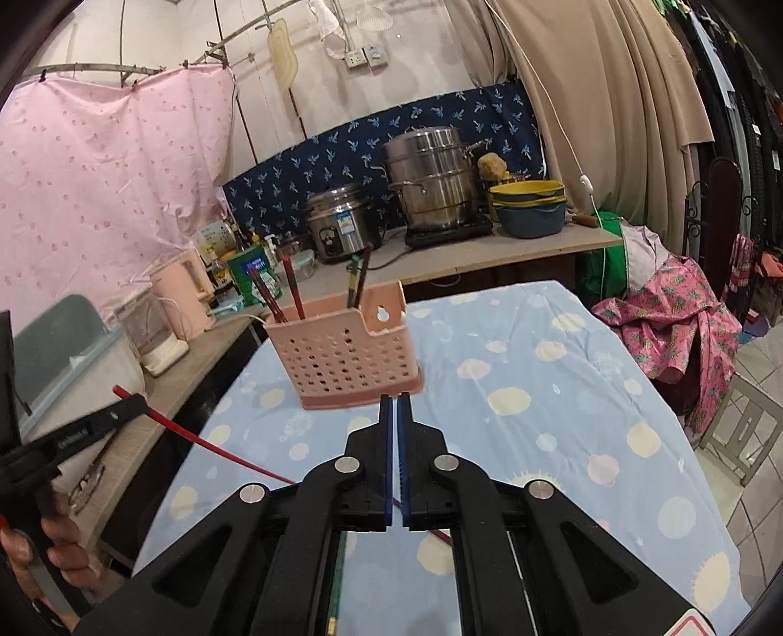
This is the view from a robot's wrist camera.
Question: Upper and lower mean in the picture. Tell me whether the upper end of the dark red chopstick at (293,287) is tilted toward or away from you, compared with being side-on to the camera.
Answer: toward

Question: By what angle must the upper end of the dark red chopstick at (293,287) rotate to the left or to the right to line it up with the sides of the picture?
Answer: turn it 16 deg right

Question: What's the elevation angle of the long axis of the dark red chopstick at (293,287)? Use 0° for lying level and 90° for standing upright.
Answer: 66 deg

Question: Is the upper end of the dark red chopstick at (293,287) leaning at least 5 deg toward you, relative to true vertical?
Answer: yes

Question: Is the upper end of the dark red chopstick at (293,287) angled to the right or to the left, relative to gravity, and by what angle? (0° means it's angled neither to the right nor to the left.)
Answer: 6 deg right

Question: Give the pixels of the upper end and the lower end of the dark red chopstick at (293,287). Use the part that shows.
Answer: (285,255) and (303,319)

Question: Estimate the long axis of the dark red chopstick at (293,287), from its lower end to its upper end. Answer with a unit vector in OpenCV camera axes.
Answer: x=0.01, y=-0.67, z=-0.74

